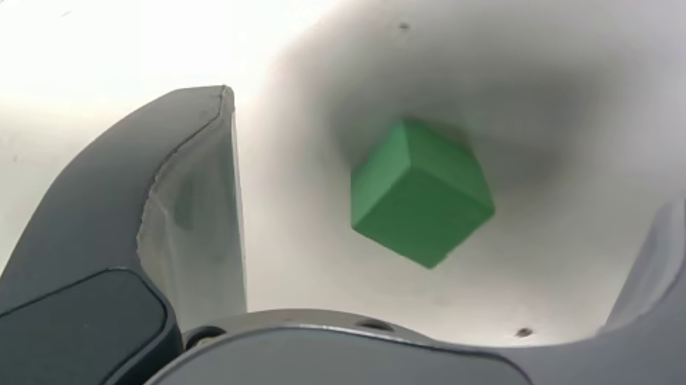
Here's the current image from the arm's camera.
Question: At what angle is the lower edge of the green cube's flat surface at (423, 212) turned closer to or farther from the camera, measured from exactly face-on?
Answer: 38 degrees farther from the camera

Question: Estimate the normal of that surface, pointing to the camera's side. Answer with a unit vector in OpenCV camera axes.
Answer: x=0.00, y=0.58, z=-0.81

